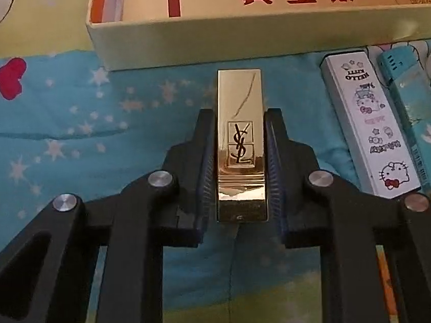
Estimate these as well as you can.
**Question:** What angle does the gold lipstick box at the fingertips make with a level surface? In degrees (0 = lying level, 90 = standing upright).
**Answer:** 7°

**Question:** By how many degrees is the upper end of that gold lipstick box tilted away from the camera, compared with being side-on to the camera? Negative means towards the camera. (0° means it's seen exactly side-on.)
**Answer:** 13

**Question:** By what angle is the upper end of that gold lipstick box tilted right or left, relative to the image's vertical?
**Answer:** left by 1°

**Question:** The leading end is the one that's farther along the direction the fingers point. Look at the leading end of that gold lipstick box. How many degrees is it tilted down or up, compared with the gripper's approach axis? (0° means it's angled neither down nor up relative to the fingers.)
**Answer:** up by 43°

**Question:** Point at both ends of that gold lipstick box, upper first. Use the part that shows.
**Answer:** column 240, row 69 and column 242, row 222

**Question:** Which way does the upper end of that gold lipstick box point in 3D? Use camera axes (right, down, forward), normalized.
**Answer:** (0.01, -0.99, 0.16)

